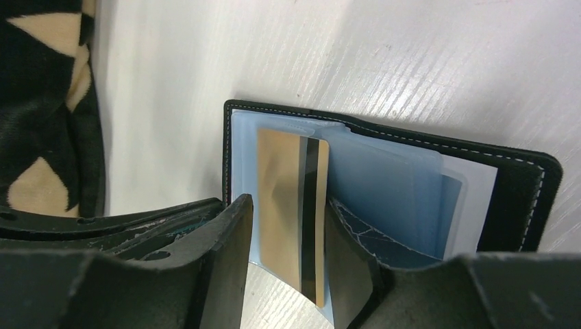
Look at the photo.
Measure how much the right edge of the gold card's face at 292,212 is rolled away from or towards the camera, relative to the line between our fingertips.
41 degrees towards

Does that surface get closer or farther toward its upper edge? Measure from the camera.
closer

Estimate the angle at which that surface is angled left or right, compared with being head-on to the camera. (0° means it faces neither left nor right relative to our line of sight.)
42 degrees left

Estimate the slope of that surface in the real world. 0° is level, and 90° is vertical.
4 degrees

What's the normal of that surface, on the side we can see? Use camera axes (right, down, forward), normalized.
x=-0.65, y=0.19, z=-0.74

